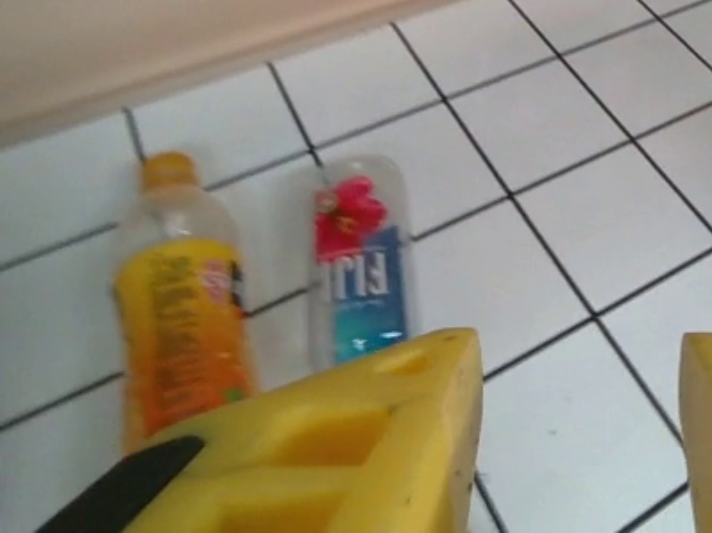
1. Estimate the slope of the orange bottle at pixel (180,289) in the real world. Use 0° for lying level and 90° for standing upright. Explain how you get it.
Ends: upper (165,152); lower (196,434)
Axis, lower to upper (right, down, forward): x=-0.26, y=-0.78, z=0.56
Up: x=-0.16, y=-0.52, z=-0.84
Result: 2°
